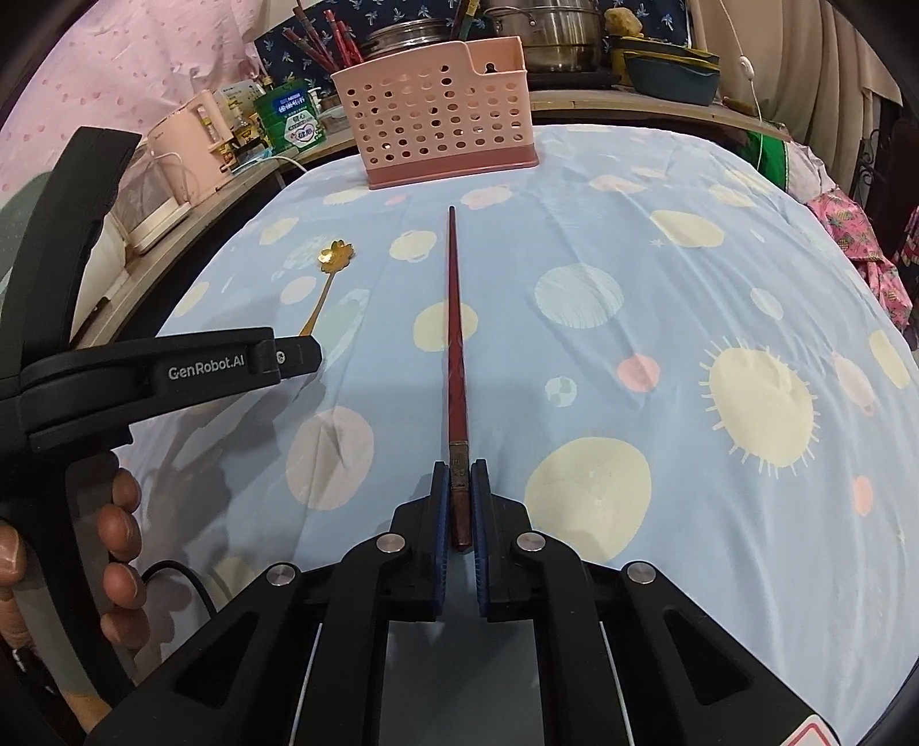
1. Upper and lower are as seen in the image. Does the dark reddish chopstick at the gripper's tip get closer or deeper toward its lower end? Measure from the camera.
closer
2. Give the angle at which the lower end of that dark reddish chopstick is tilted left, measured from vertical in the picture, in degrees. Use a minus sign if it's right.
-2
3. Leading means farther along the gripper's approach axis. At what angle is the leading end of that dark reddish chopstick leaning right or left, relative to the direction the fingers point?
left by 2°
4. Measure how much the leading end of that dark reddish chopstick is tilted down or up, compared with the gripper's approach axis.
up by 36°
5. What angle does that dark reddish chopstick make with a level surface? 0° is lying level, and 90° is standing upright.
2°
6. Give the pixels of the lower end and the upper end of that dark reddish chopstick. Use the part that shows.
<462, 551> and <451, 206>
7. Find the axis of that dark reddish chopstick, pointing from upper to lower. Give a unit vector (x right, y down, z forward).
x=0.03, y=0.76, z=-0.65
